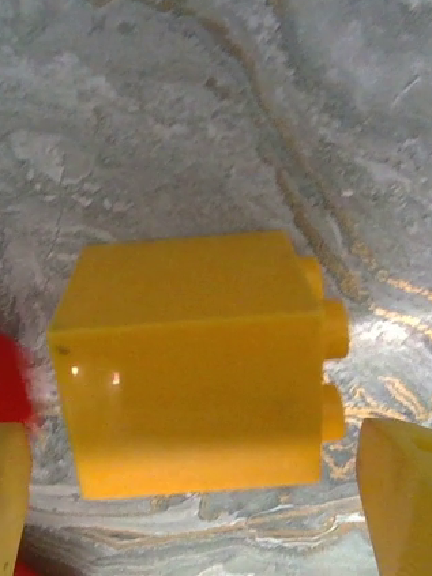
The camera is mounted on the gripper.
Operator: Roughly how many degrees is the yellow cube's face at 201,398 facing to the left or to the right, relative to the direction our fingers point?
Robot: 1 degree right.
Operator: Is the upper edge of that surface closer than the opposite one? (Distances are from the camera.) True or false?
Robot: True.
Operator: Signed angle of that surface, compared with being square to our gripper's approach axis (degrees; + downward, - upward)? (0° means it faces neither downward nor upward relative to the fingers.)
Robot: -3
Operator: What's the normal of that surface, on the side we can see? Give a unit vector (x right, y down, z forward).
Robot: [0.06, 0.45, -0.89]
